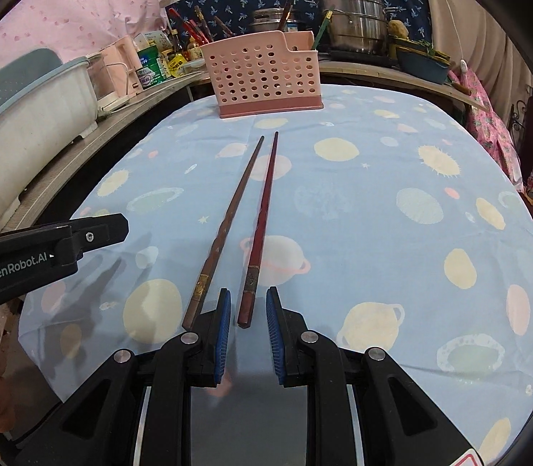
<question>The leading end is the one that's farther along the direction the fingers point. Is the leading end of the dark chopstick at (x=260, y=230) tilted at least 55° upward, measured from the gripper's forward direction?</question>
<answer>No</answer>
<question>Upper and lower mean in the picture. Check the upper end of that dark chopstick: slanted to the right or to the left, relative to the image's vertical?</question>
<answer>To the right</answer>
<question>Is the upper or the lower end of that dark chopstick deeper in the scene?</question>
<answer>The upper end</answer>
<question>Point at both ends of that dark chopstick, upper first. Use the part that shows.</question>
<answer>(x=276, y=131) and (x=242, y=328)</answer>
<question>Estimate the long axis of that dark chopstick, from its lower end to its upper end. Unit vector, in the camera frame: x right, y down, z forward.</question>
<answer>(0.12, -0.77, 0.63)</answer>
